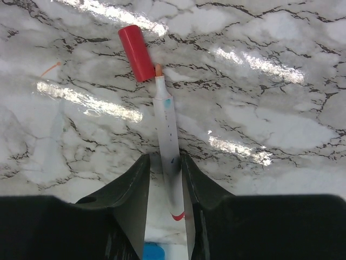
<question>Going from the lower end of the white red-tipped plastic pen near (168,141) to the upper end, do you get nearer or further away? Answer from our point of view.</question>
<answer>Nearer.</answer>
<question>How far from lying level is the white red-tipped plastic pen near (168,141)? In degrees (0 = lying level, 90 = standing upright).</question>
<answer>0°.</answer>
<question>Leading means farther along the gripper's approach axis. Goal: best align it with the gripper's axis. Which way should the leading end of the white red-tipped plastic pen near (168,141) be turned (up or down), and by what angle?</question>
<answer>Turn it down by 61°.</answer>
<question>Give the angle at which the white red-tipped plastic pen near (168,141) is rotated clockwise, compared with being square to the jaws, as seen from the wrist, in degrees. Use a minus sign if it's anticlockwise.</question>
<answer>-7</answer>
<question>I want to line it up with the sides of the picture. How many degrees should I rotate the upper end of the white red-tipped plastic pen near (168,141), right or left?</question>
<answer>Turn it right by 8°.</answer>
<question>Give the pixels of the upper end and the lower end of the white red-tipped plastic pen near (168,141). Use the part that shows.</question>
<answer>(157,64) and (179,220)</answer>
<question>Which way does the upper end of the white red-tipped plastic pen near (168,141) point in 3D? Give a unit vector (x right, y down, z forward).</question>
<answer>(-0.12, -0.93, -0.34)</answer>
